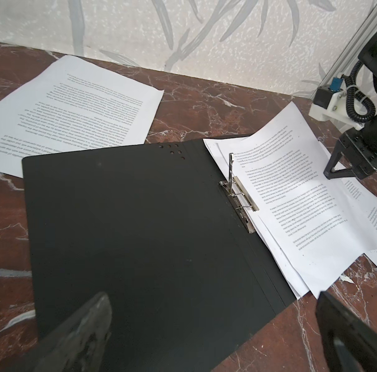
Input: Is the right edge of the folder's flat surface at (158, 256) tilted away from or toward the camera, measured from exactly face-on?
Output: Away from the camera
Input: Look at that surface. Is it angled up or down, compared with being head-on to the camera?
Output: Up
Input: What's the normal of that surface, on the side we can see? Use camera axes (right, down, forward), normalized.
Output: x=0.26, y=-0.60, z=-0.76
